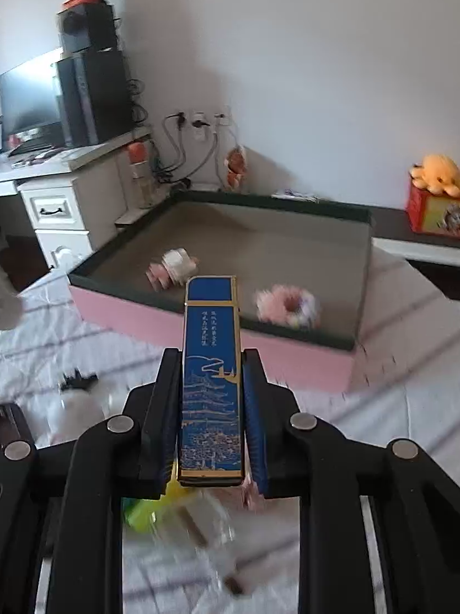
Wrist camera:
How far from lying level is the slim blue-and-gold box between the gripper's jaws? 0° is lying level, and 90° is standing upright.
10°
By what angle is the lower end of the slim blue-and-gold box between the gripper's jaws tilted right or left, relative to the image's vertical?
2° right
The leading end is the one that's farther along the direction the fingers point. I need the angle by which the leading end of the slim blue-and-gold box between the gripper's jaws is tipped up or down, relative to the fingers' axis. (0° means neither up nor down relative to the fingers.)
29° up
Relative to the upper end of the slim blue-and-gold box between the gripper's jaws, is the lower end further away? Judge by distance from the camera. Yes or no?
No
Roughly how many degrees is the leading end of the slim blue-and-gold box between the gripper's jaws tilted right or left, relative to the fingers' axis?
1° left
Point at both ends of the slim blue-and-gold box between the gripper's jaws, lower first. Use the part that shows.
(215, 487) and (209, 276)
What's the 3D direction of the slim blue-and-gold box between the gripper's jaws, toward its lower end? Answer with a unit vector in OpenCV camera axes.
(0.06, 0.76, -0.65)
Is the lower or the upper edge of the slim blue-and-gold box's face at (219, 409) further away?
Upper
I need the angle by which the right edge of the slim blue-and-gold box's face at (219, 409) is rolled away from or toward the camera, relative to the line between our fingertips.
6° away
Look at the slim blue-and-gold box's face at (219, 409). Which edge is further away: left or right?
Right
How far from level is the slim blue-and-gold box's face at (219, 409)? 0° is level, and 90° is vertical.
16°
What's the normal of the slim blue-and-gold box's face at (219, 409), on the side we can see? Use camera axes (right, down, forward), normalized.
(0.15, -0.64, -0.75)
